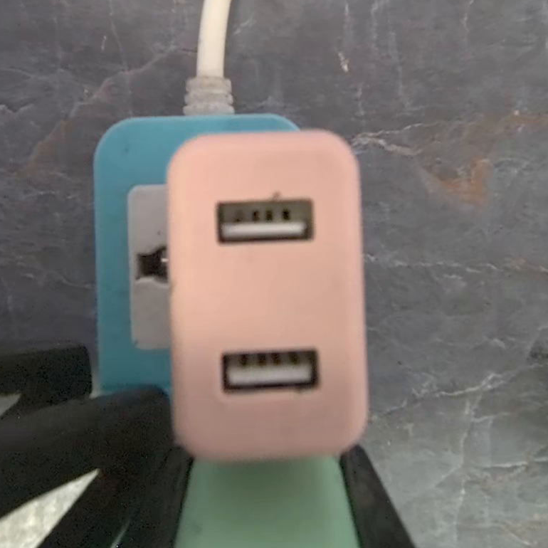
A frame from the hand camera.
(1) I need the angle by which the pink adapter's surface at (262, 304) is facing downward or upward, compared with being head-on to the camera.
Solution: 11° down
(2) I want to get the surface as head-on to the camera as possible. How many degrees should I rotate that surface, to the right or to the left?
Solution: turn it 2° left
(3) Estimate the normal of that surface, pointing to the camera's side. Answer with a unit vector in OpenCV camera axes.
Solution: x=0.05, y=0.13, z=-0.99
